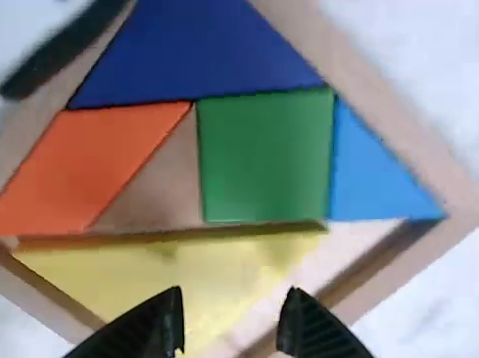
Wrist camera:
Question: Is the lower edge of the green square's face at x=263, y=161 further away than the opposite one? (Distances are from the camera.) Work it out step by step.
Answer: Normal (right, down, forward): x=0.09, y=0.27, z=-0.96
Result: yes

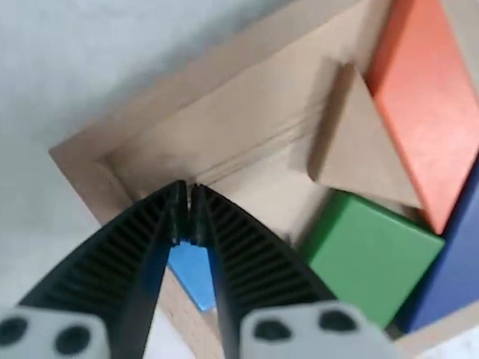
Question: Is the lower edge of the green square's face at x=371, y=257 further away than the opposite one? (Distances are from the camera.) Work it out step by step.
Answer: Normal (right, down, forward): x=0.10, y=0.30, z=-0.95
Result: yes

